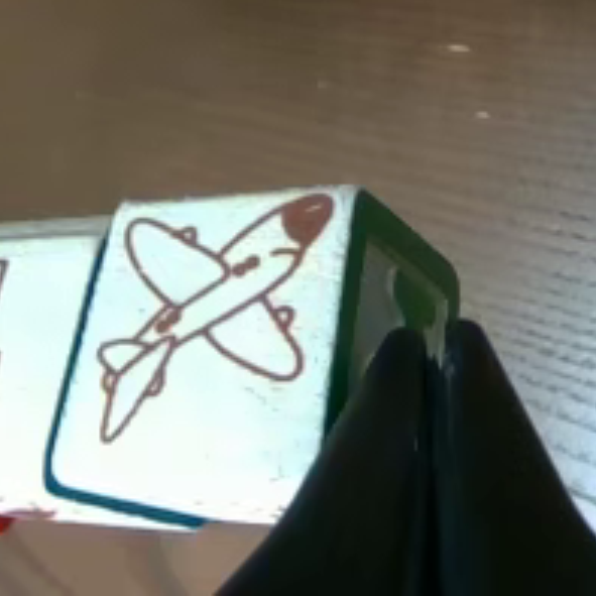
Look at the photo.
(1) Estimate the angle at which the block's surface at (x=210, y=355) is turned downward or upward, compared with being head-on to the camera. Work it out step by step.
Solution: Normal (right, down, forward): (-0.51, -0.27, -0.82)
Result: 16 deg up
